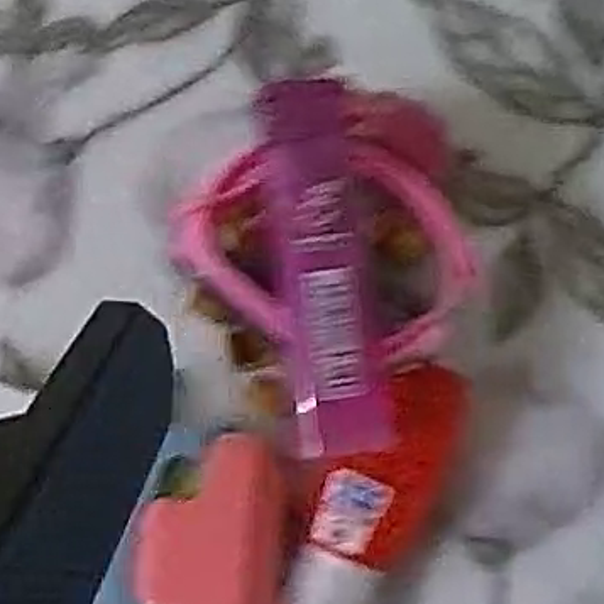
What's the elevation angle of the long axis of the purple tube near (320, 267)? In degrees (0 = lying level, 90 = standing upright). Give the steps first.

Ends: upper (298, 79); lower (347, 454)
Axis, lower to upper (right, down, forward): x=-0.12, y=-0.99, z=0.09
Up: x=-0.10, y=-0.24, z=-0.96
Result: 10°.

